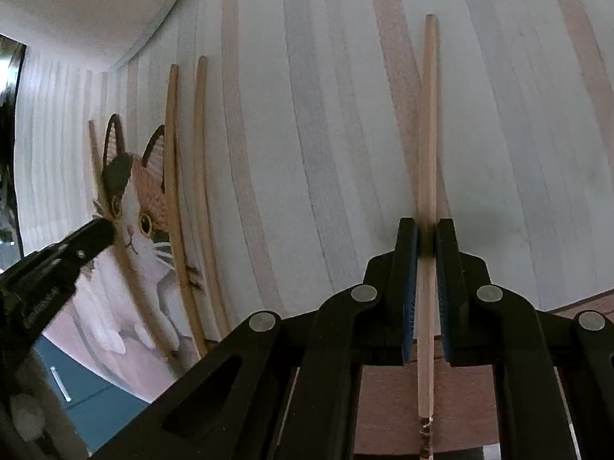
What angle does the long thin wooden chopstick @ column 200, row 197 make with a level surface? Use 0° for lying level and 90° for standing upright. 0 degrees.
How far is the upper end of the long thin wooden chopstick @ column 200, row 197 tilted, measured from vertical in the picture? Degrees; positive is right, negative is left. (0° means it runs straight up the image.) -4
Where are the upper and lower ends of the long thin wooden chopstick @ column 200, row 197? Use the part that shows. column 203, row 55 and column 225, row 337
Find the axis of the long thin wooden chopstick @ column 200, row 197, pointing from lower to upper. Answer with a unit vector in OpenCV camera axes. [-0.08, -0.98, -0.17]
